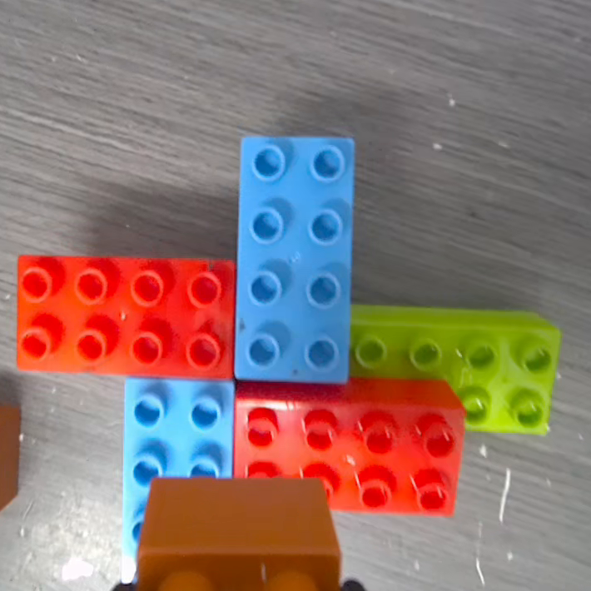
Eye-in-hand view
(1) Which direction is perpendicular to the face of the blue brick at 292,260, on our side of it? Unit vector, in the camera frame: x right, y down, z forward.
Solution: x=0.02, y=0.03, z=-1.00
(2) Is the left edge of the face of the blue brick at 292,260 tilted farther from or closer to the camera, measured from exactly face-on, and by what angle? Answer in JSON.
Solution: {"direction": "closer", "degrees": 1}
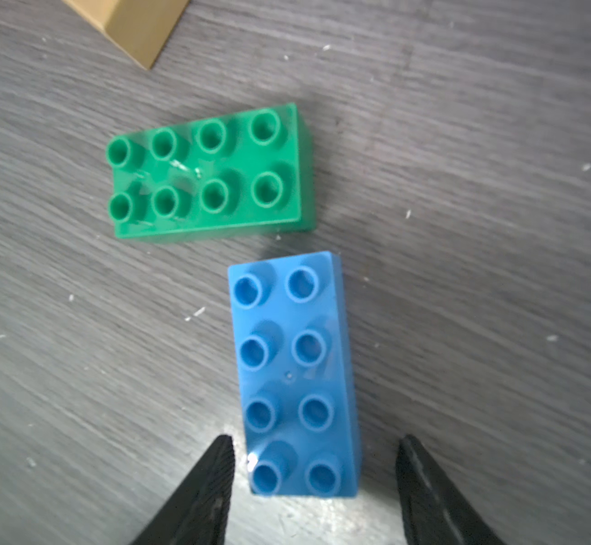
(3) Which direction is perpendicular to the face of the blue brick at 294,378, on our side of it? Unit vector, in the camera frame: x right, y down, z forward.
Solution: x=-0.28, y=-0.03, z=-0.96
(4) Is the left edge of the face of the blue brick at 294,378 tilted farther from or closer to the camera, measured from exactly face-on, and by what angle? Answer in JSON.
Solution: {"direction": "farther", "degrees": 17}
